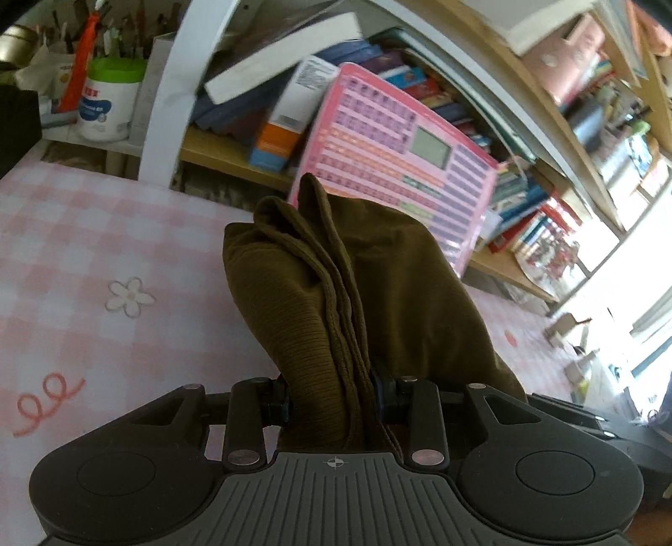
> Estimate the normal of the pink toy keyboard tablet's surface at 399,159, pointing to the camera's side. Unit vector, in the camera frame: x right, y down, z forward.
x=0.45, y=0.35, z=-0.82
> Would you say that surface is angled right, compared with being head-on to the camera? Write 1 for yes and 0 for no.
1
